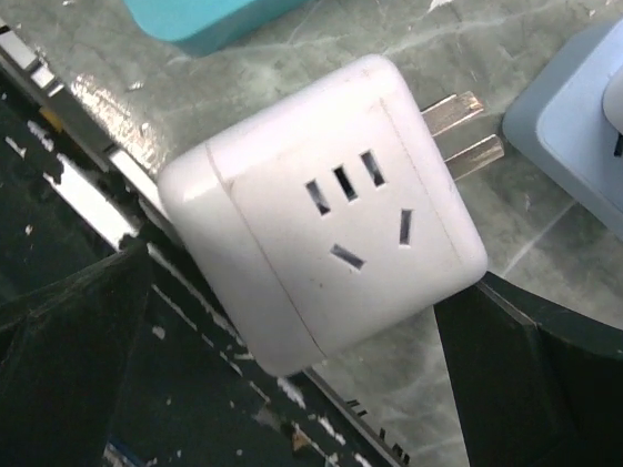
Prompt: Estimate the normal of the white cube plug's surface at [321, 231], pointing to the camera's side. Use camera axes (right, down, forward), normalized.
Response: [0.00, 0.24, -0.97]

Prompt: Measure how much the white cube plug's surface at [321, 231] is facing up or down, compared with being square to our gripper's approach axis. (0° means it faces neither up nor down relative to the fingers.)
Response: 40 degrees up

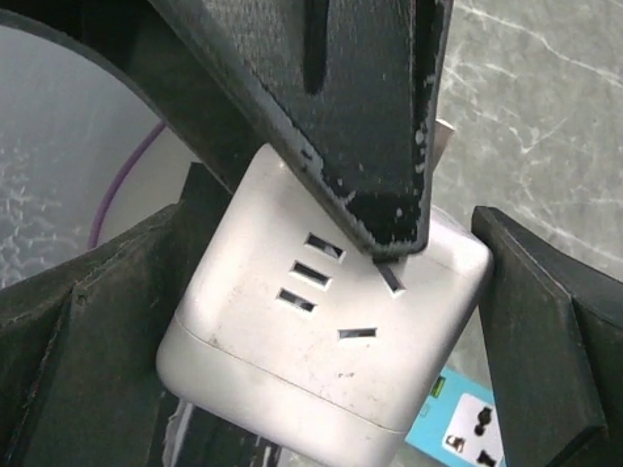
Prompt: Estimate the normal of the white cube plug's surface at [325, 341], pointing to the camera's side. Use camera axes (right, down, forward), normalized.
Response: [-0.04, 0.06, -1.00]

